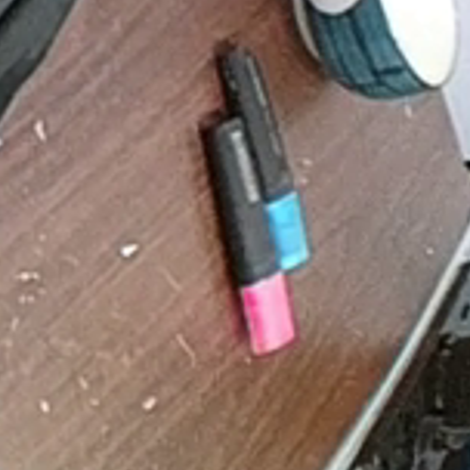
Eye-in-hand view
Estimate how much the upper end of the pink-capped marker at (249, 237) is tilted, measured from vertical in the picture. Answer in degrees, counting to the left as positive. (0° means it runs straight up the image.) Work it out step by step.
Ends: upper (219, 123); lower (274, 352)
Result: 13
